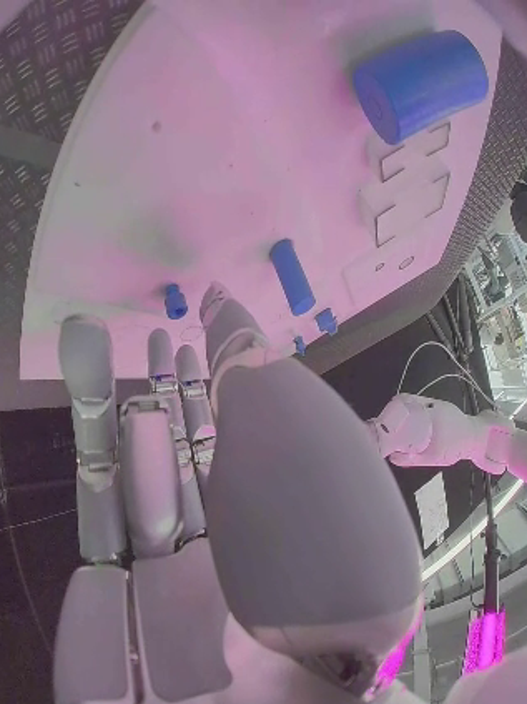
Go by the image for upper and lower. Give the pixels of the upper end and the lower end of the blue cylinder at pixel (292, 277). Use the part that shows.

(277, 242) and (306, 312)

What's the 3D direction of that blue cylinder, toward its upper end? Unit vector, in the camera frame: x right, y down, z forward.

[-0.33, -0.88, 0.33]

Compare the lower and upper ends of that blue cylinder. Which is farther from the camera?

The upper end

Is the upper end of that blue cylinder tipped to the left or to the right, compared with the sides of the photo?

To the left

